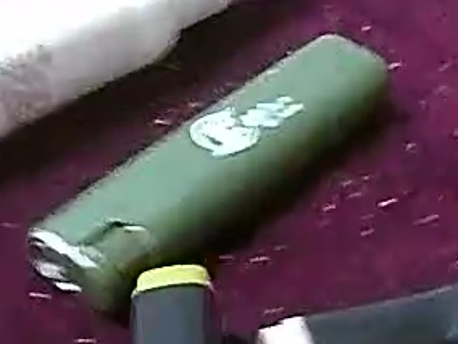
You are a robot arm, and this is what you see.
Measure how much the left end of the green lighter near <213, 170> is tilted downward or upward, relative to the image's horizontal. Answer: downward by 33°
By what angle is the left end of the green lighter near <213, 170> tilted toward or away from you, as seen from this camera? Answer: toward me by 32°
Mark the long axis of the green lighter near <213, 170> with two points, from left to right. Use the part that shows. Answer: <45, 284> and <384, 61>
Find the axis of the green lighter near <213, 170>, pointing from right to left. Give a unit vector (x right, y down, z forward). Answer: (-0.71, 0.48, -0.52)
